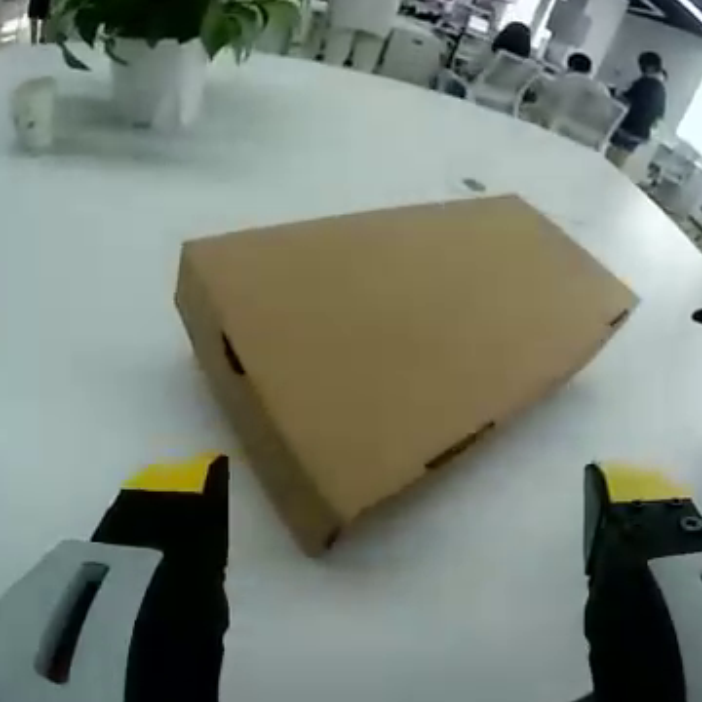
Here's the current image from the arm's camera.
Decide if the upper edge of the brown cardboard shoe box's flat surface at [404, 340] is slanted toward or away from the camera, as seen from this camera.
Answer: away
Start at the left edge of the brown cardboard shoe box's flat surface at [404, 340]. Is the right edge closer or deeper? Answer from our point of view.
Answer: deeper
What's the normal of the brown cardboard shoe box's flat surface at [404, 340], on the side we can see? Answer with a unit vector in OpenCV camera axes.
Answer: [0.21, -0.62, -0.76]
